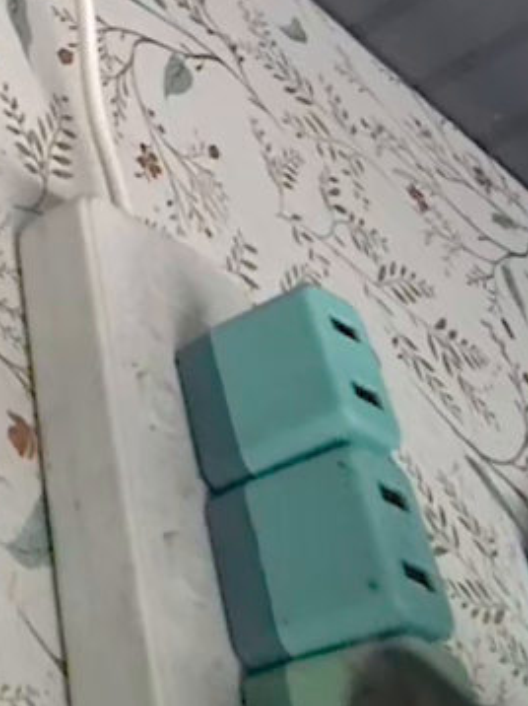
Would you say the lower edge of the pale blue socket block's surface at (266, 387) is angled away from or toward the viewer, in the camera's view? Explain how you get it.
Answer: Normal (right, down, forward): x=-0.57, y=-0.27, z=-0.78
Result: toward
